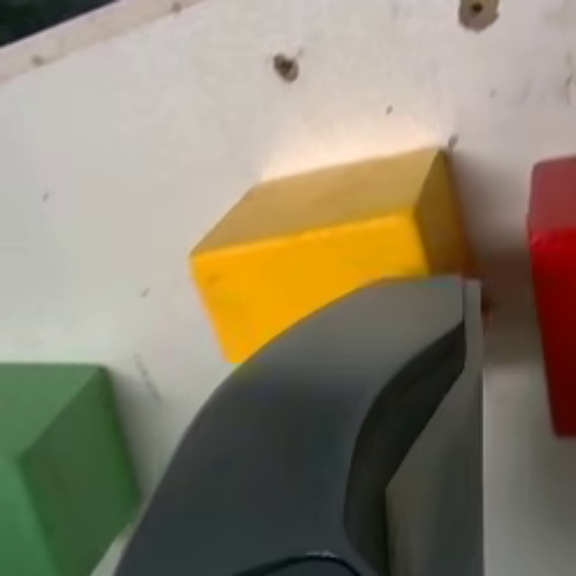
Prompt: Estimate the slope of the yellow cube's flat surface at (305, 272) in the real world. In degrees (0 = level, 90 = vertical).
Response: 3 degrees

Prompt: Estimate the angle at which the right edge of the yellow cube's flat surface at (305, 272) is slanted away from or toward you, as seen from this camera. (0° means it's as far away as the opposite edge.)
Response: toward me by 15 degrees

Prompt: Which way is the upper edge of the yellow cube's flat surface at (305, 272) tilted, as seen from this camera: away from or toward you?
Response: toward me

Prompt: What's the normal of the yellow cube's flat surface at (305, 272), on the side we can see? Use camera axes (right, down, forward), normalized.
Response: x=-0.26, y=0.38, z=-0.89

